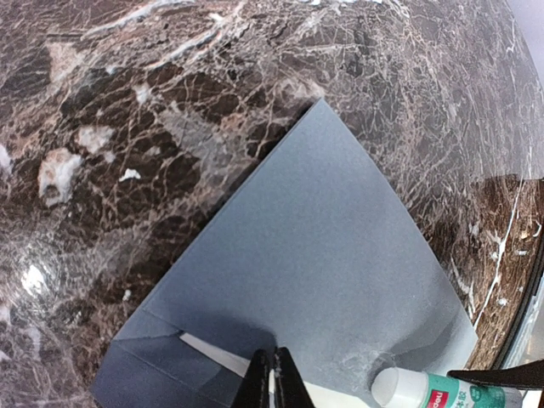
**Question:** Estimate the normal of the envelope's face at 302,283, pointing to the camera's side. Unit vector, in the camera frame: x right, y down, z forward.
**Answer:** (0.43, -0.01, -0.90)

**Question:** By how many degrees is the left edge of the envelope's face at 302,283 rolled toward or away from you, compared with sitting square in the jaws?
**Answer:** Toward by 25 deg

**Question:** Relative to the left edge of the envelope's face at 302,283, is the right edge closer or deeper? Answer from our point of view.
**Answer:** Deeper

